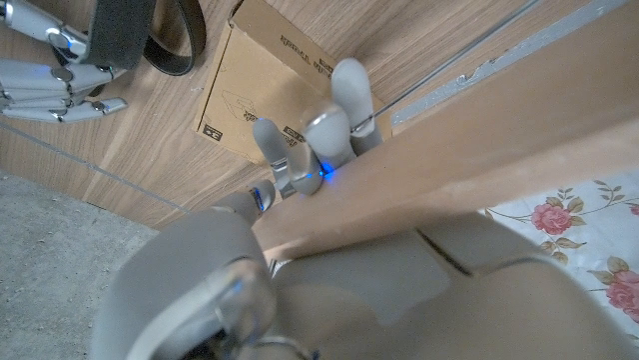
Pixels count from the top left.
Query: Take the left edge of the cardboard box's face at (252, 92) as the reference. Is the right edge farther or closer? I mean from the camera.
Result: closer
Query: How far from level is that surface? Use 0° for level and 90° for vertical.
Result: 1°
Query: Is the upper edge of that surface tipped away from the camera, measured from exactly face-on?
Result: no
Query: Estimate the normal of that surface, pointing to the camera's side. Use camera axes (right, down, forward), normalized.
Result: (-0.09, 0.79, -0.60)
